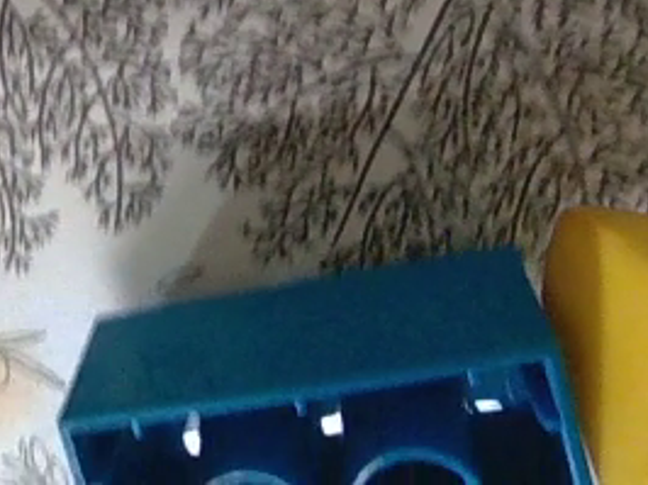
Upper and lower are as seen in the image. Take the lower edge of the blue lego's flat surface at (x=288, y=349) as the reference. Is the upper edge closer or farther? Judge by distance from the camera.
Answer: farther
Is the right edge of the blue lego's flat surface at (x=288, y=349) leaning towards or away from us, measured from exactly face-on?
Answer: towards
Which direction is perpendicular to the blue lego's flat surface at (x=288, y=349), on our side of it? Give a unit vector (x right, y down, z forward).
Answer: x=-0.21, y=-0.91, z=-0.36
